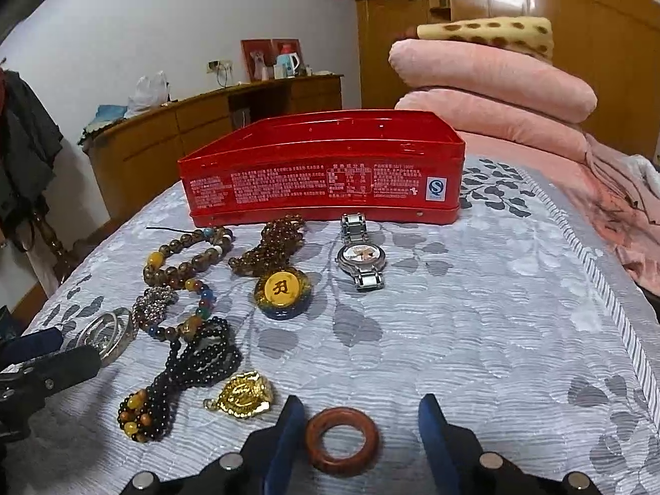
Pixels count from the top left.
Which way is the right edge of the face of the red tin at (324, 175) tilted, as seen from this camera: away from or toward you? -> Toward me
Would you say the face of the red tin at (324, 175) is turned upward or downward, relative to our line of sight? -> Downward
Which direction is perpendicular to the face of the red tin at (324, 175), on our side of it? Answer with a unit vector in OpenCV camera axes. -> x=-0.17, y=0.51, z=-0.84
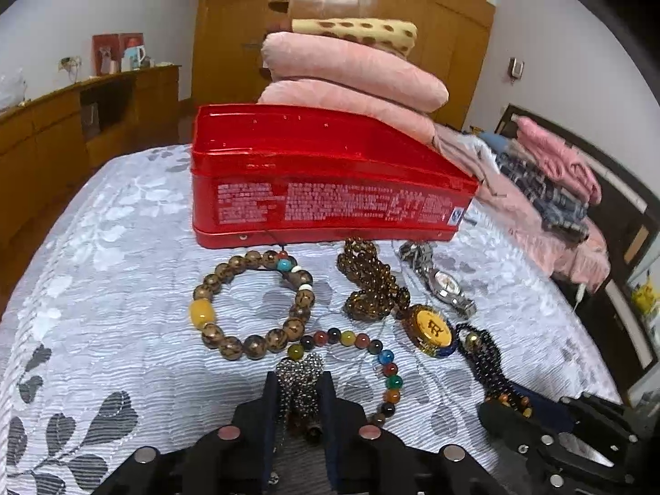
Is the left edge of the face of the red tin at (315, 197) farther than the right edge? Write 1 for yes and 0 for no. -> 0
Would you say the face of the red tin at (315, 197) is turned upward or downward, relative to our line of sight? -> Downward
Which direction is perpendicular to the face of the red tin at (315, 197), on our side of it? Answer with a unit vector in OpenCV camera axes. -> x=0.35, y=0.60, z=-0.72
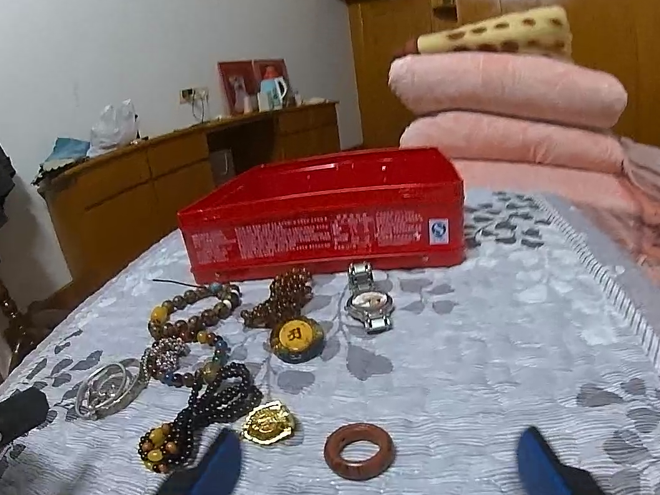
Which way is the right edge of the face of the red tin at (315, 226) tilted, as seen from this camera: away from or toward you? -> Toward me
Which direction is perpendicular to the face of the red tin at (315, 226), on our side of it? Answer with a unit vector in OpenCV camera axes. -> x=-0.16, y=0.36, z=-0.92
